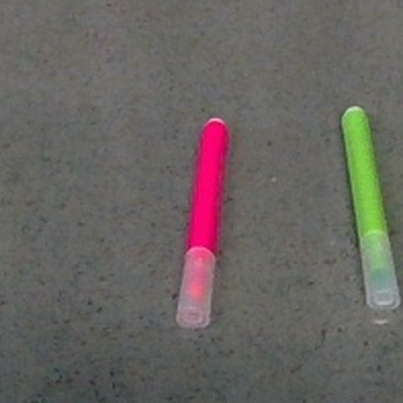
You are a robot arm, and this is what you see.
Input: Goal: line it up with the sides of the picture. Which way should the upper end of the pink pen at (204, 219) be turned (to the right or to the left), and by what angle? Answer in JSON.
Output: {"turn": "left", "degrees": 7}
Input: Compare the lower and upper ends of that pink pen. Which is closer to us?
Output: Lower.
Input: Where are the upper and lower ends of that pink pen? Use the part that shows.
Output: (216, 119) and (192, 327)
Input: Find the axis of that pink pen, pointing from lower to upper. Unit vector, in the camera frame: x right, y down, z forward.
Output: [0.10, -0.74, 0.66]
